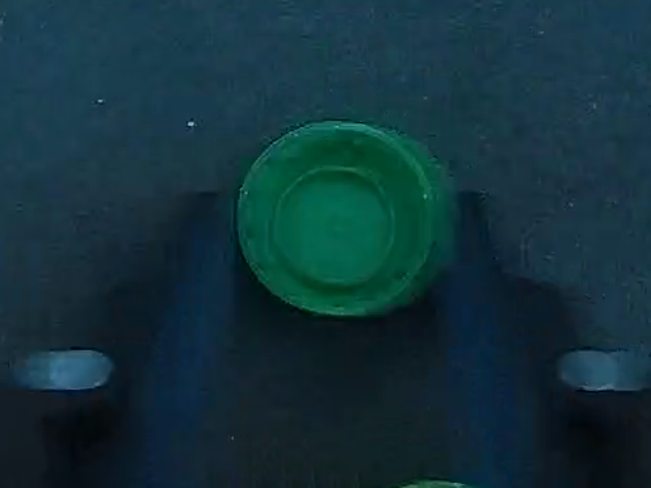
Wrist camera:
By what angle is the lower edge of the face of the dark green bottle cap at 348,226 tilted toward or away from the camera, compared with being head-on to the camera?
0 degrees.

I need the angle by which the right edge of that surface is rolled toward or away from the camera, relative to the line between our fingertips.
3 degrees toward the camera.

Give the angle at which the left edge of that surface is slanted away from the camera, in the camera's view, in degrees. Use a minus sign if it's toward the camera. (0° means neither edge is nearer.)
0

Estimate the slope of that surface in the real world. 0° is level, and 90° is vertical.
14 degrees.

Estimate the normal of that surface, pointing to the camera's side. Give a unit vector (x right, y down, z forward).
x=-0.03, y=0.03, z=-1.00

